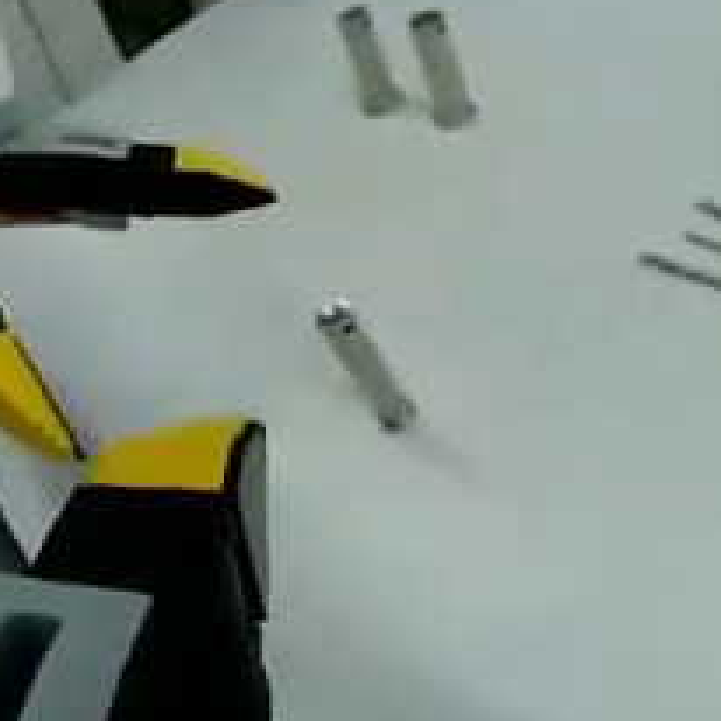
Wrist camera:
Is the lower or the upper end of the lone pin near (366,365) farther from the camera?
lower
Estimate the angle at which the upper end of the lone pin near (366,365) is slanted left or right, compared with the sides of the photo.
33° left
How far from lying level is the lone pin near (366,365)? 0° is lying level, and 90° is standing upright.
89°
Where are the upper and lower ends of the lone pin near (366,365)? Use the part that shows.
(327,302) and (406,427)
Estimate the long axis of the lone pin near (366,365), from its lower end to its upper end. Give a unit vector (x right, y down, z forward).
[-0.36, -0.58, -0.73]
